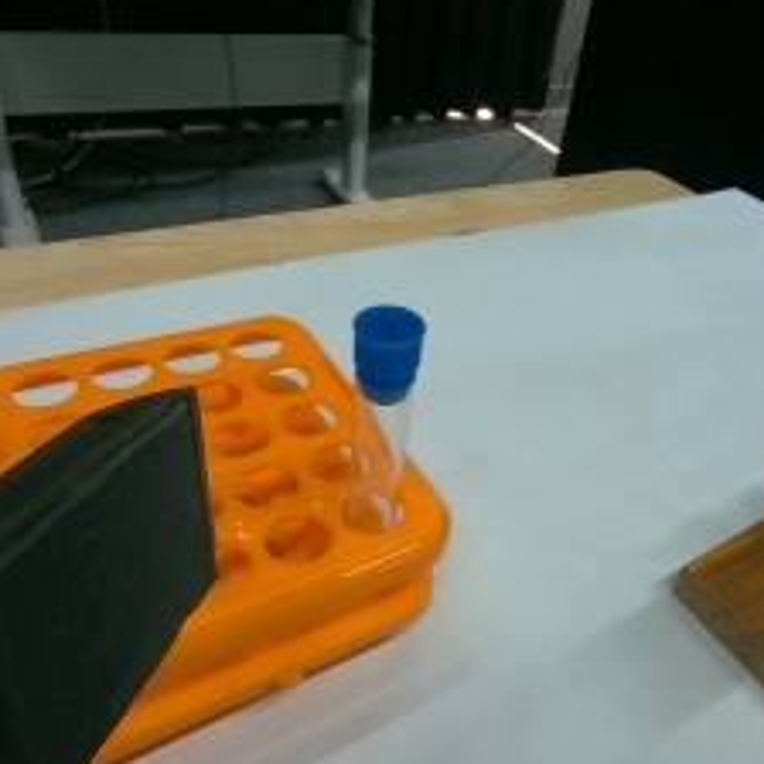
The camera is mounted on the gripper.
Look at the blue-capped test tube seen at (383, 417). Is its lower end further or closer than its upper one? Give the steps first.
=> Ends: lower (373, 530); upper (393, 305)
Axis, upper to lower (right, down, forward): x=-0.06, y=0.74, z=0.67
Result: further
